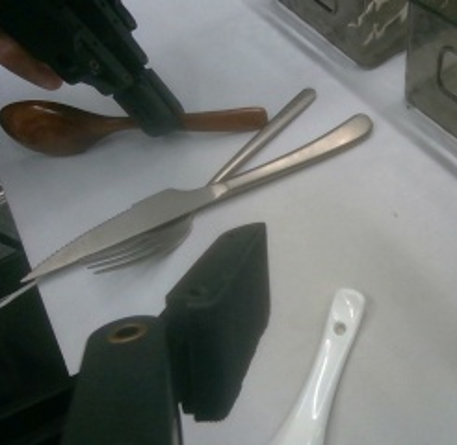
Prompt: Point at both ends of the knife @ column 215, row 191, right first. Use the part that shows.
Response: column 374, row 129 and column 16, row 269

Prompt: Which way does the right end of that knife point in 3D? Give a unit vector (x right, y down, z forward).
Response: x=0.92, y=-0.39, z=-0.09

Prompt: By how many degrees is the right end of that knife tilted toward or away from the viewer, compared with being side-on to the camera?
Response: 6° toward.

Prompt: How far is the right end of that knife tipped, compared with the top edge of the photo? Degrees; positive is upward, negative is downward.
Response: 21

